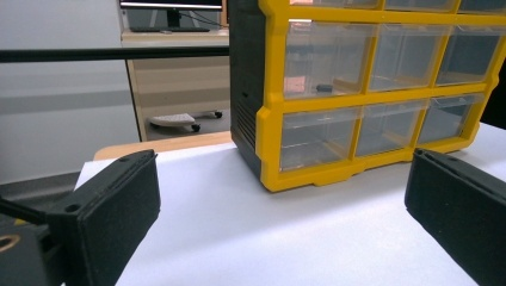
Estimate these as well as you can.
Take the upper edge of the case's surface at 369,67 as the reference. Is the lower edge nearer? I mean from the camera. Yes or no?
No.
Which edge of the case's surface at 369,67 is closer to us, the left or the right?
Left.
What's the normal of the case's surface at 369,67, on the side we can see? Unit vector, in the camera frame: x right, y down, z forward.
(0.37, 0.43, -0.82)
